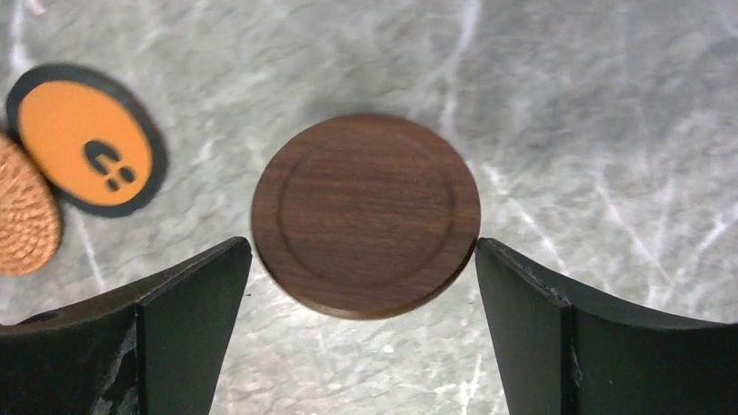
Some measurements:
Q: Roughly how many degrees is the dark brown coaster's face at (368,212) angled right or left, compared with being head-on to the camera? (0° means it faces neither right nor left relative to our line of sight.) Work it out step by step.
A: Normal (right, down, forward): (0.01, -0.10, -0.99)
Result: Right by 1°
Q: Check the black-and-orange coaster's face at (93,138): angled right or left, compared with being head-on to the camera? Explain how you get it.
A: Normal (right, down, forward): (-0.17, 0.38, -0.91)
Result: Left
